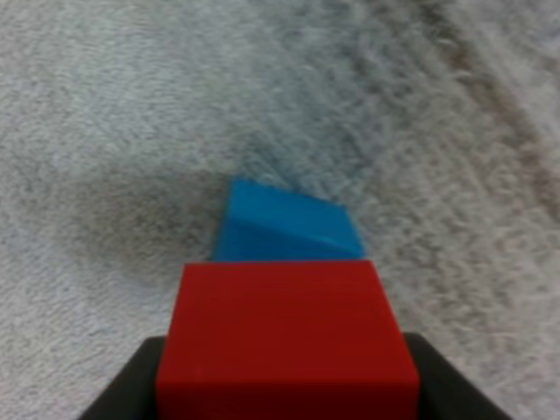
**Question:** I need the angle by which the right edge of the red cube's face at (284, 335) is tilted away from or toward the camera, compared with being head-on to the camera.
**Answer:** 1 deg away from the camera

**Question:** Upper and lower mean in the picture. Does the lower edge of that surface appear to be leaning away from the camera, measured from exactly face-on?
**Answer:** no

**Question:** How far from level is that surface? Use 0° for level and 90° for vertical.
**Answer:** 84 deg

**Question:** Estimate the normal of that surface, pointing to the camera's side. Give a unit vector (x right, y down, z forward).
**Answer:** (0.00, -0.89, -0.45)

